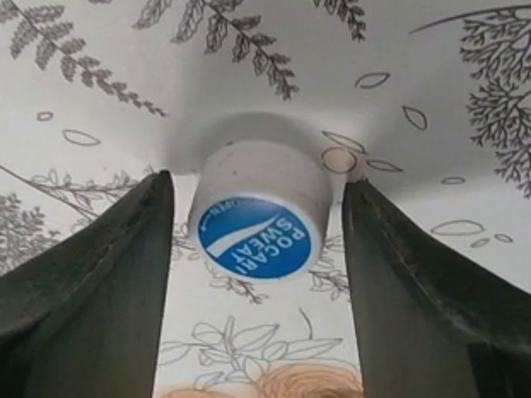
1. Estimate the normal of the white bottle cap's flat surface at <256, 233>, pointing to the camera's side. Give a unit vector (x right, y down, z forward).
(-0.11, 0.65, -0.76)
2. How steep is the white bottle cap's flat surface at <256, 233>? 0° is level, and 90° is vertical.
4 degrees.
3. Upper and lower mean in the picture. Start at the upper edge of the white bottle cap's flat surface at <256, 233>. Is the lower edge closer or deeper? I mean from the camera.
Deeper.
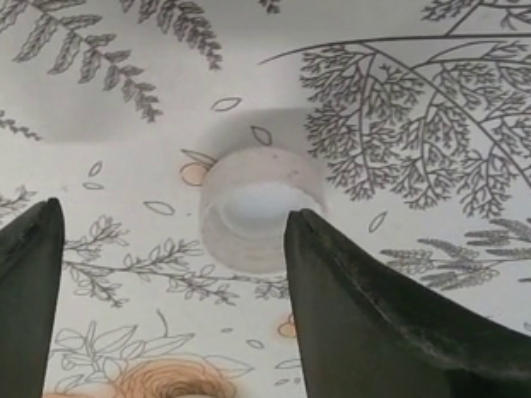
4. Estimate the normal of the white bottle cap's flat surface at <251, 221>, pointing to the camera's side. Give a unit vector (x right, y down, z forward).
(0.09, 0.72, -0.69)
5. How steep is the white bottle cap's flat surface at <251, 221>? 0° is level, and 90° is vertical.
5 degrees.
